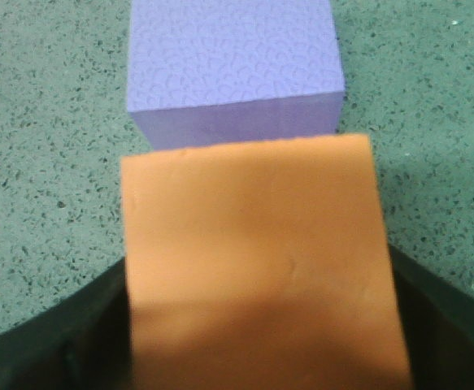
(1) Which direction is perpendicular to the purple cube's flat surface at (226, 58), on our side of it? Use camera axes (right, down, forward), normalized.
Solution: [-0.13, -0.34, -0.93]
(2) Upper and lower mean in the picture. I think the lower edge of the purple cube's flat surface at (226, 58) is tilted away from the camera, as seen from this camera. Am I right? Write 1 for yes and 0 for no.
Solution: 0
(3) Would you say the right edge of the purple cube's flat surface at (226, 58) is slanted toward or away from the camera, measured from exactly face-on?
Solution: toward
